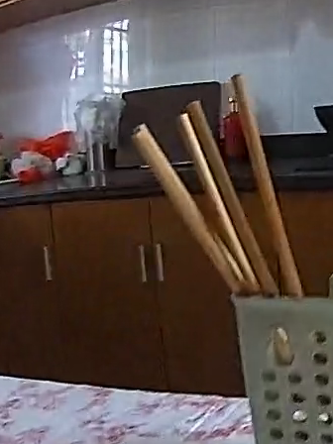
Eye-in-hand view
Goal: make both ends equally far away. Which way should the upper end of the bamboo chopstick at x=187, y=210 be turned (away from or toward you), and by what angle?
turn it away from me by 10 degrees
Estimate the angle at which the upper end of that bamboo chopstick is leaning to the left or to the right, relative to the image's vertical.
to the left by 32 degrees
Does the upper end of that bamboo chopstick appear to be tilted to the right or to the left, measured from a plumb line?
to the left
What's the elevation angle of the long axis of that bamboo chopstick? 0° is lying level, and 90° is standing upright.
61 degrees
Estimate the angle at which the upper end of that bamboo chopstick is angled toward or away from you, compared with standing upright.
toward me by 6 degrees
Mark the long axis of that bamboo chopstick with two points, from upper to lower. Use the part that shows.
x=137, y=126 and x=241, y=292
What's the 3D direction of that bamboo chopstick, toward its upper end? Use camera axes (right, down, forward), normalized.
x=-0.55, y=-0.82, z=-0.17
